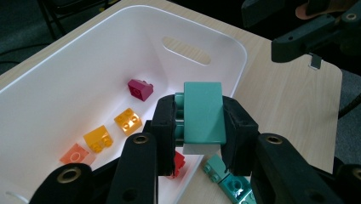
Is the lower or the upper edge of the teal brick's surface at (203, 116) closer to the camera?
lower
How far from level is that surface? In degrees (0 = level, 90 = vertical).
8 degrees
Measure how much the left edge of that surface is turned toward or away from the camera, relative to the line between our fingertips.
1 degree away
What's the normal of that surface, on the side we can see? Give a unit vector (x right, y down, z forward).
(-0.02, -0.46, -0.89)
